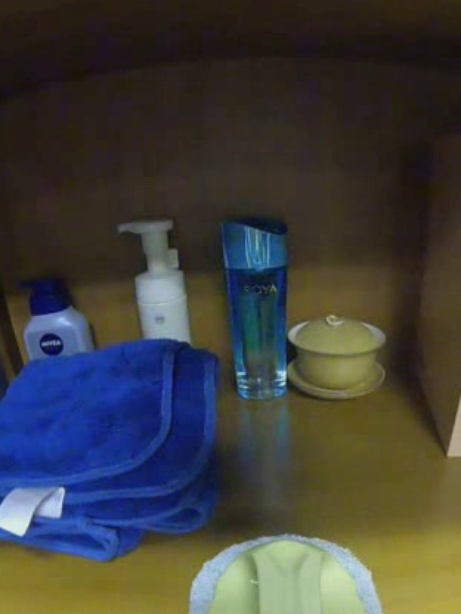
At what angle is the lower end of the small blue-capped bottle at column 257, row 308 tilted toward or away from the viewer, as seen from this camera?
Away by 26 degrees.
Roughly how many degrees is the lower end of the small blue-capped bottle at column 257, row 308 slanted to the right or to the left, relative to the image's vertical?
Right by 3 degrees.
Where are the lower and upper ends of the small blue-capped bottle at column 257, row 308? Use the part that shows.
column 261, row 398 and column 253, row 218
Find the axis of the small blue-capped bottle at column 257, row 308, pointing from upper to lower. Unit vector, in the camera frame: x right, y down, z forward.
(0.07, 0.91, 0.42)
